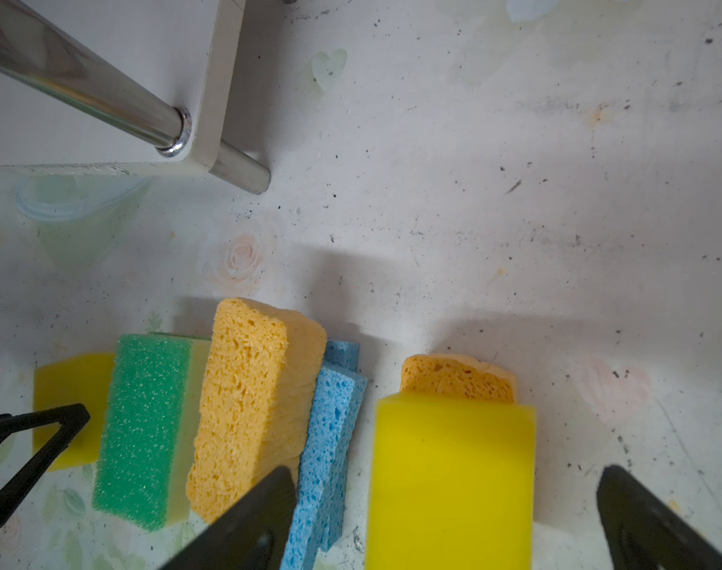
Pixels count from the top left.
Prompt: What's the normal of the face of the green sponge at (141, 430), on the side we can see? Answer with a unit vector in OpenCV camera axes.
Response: x=-0.53, y=-0.16, z=-0.83

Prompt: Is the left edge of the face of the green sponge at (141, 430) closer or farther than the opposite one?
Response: Farther.

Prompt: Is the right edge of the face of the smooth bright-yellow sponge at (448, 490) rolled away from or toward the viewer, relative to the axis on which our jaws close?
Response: Toward.

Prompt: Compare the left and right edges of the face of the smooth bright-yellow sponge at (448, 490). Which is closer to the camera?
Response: Right.

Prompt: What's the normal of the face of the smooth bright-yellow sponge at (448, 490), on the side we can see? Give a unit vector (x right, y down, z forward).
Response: x=-0.48, y=-0.15, z=-0.86

